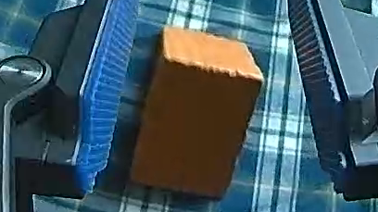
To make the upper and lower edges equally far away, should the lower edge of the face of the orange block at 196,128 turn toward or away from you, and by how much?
Turn it toward me by 38 deg
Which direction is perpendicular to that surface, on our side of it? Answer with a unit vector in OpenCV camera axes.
[-0.03, 0.59, -0.81]
